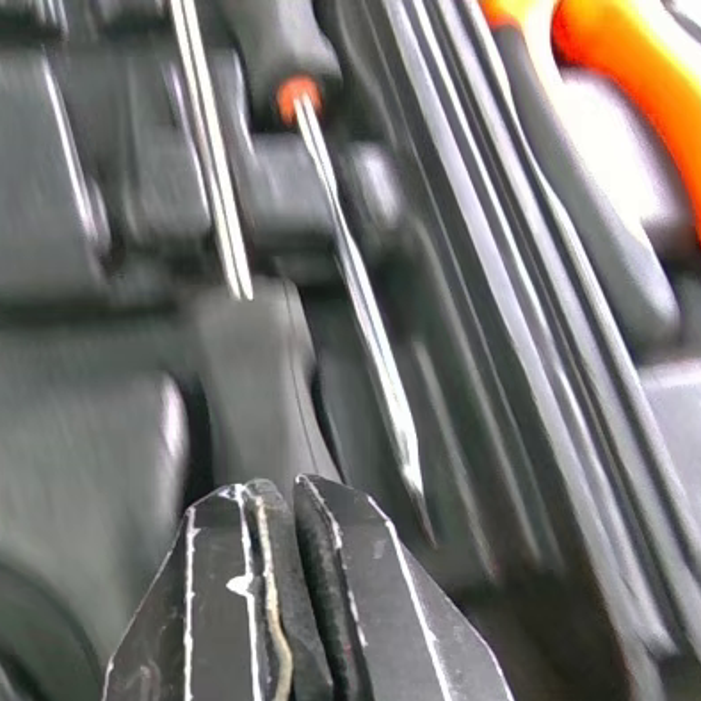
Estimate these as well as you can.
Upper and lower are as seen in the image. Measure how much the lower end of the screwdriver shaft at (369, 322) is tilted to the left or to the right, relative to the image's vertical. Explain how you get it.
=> Ends: lower (432, 540); upper (303, 96)
Result: 16° right
